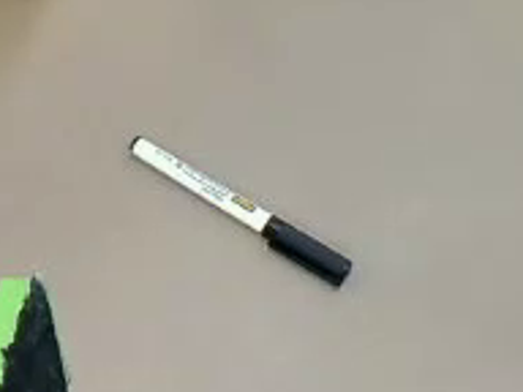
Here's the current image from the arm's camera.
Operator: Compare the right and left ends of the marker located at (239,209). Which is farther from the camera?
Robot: Left
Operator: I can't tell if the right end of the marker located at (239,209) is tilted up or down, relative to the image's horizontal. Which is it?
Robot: Down
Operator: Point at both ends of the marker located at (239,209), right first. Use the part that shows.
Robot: (346,276) and (133,140)
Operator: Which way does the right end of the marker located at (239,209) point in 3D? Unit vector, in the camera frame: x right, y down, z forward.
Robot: (0.82, 0.52, -0.25)
